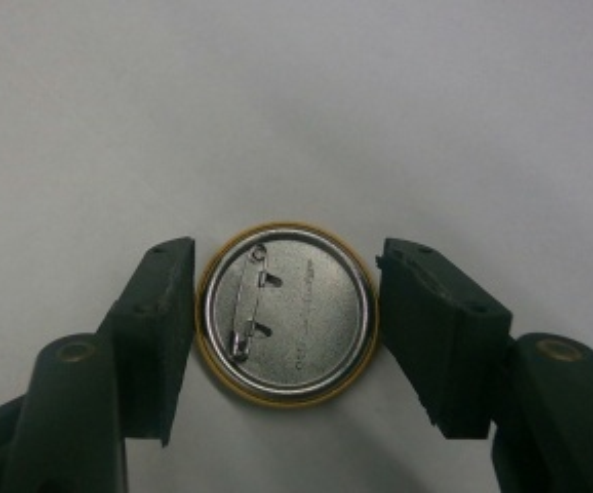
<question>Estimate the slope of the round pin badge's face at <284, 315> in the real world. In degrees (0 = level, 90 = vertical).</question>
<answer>2°.</answer>
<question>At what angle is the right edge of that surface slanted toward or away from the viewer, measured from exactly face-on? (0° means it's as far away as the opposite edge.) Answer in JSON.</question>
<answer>{"direction": "away", "degrees": 3}</answer>
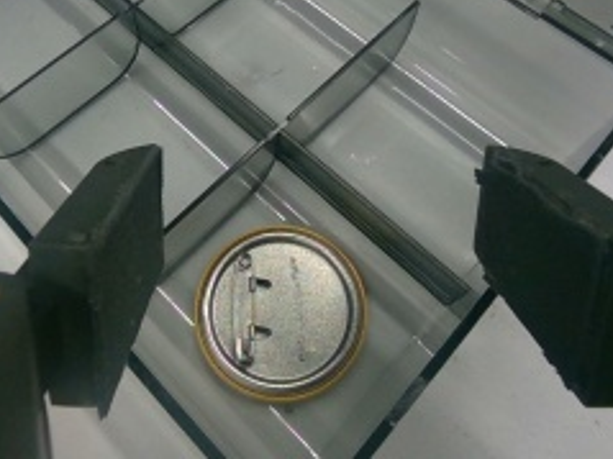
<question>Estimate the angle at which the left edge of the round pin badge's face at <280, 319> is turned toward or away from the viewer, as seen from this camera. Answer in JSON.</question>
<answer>{"direction": "none", "degrees": 0}</answer>
